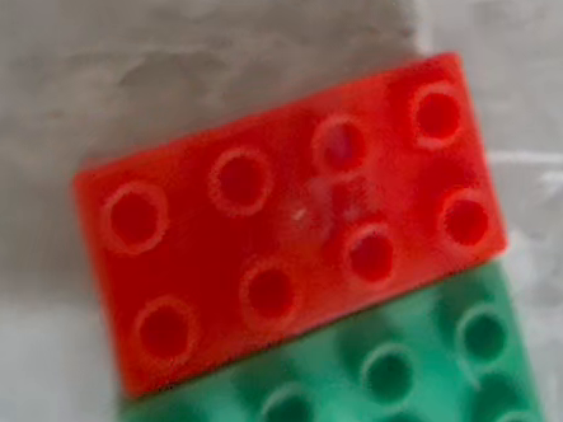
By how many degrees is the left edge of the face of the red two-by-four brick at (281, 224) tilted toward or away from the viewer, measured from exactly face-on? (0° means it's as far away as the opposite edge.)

13° toward

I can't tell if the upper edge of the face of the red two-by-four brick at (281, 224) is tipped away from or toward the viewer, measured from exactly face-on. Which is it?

toward

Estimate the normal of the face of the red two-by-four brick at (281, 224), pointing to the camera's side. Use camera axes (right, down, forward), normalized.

[0.22, 0.19, -0.96]

